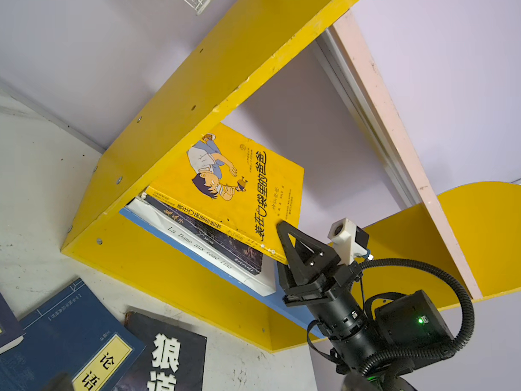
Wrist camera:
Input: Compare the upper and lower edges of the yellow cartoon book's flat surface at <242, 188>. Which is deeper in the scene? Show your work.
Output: Normal (right, down, forward): [0.53, -0.47, -0.71]
Result: upper
